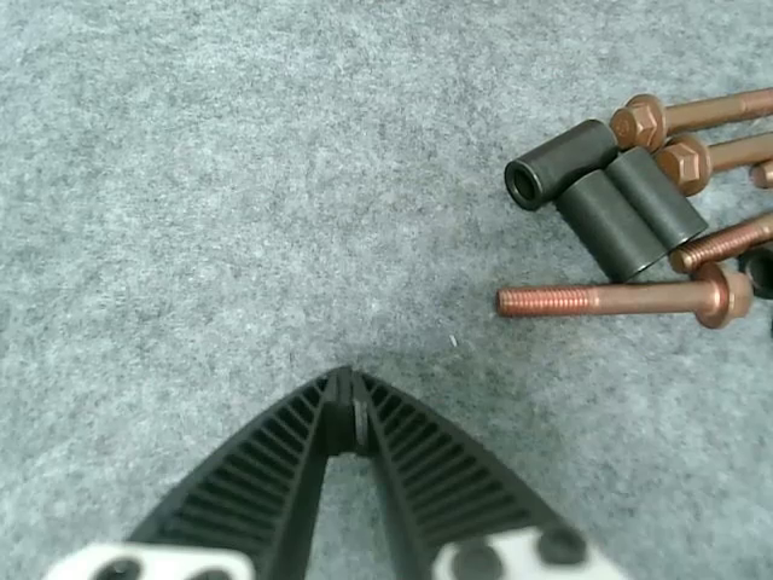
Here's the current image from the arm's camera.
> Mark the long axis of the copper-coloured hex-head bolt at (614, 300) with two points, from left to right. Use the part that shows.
(496, 303) and (752, 296)
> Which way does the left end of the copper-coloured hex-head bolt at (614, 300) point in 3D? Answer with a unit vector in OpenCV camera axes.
x=-1.00, y=0.03, z=-0.03
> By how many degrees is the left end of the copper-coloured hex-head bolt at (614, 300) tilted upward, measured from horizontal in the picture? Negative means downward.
-2
